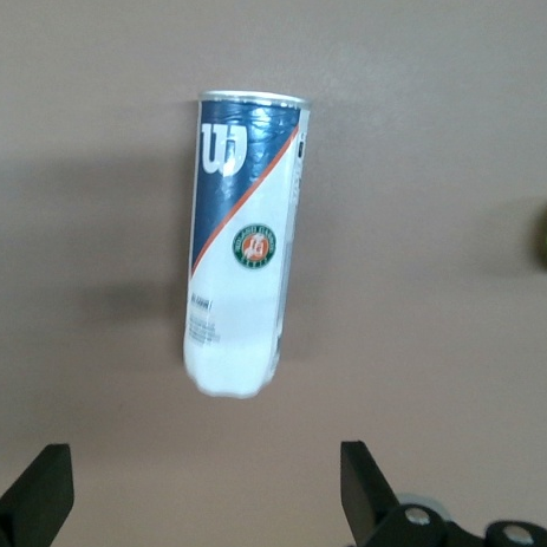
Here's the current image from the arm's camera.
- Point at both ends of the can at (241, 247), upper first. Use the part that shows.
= (256, 91) and (227, 397)
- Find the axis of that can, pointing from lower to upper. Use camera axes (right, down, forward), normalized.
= (0.11, -0.95, -0.30)
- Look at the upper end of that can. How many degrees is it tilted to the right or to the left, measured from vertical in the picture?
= right by 5°
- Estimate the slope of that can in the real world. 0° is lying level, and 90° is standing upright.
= 2°
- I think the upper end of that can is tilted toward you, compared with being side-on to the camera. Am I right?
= yes
